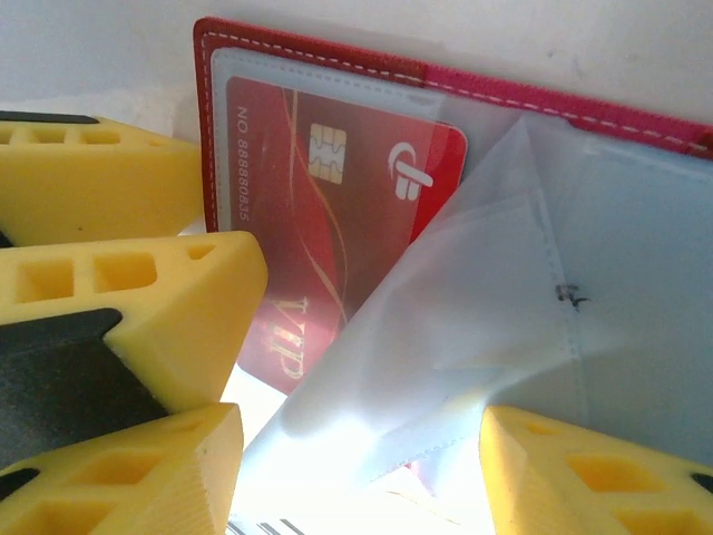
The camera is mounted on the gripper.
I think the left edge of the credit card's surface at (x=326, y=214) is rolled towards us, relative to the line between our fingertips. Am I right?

no

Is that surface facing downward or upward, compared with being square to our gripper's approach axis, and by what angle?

0°

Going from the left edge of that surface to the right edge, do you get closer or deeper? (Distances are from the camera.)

closer

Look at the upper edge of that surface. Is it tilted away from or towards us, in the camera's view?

towards

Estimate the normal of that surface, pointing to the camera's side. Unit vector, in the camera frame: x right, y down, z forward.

[-0.52, 0.39, -0.76]

